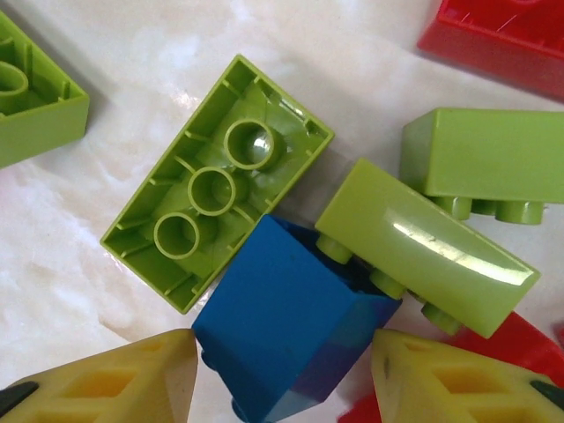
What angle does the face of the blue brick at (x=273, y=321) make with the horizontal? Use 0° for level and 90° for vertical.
25°.
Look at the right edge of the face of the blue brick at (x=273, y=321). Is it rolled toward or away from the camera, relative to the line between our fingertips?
Toward.
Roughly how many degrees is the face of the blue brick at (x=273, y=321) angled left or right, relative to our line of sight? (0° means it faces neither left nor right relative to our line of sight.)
Left by 29°.
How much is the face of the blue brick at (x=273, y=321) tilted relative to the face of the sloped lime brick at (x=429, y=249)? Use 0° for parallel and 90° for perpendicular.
17°.
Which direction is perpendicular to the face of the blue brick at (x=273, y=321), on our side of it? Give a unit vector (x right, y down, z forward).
x=-0.46, y=-0.13, z=-0.88
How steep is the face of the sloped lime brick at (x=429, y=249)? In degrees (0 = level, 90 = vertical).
12°.
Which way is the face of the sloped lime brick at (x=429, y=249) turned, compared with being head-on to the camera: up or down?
Down.
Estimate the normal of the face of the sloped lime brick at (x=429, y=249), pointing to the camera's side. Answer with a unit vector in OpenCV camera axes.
x=-0.32, y=0.12, z=-0.94
